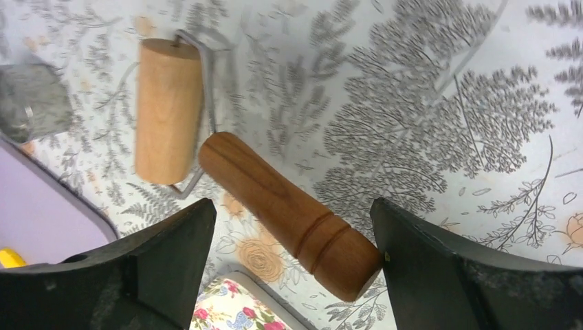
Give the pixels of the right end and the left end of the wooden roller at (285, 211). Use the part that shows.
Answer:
(368, 286) and (206, 139)
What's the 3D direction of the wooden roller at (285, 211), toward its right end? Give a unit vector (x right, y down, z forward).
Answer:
[0.69, 0.55, -0.47]
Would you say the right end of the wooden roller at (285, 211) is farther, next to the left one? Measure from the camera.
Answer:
No
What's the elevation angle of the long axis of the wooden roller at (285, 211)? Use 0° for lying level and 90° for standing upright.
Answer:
19°
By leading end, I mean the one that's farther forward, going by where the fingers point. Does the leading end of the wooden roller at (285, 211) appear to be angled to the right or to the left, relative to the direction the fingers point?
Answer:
Left
